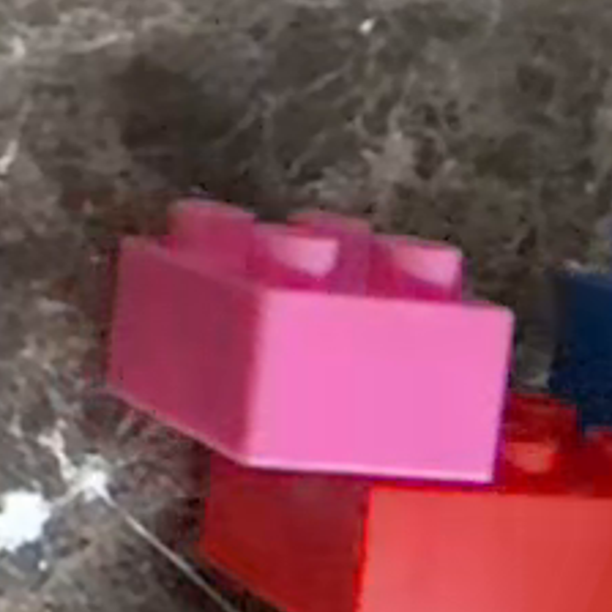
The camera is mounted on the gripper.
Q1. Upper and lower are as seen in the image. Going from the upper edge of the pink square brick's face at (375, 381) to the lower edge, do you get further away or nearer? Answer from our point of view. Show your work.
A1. Normal (right, down, forward): x=0.52, y=0.22, z=-0.82
Result: Further away.

